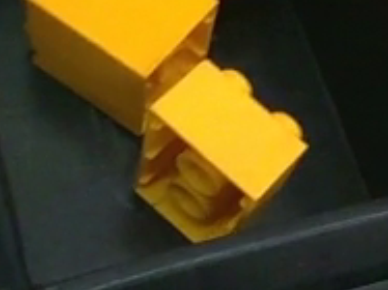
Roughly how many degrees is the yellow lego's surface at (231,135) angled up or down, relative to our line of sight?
25° up
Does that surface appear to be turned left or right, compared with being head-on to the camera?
Right
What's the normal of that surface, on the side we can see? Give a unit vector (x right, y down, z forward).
[0.15, -0.40, -0.90]
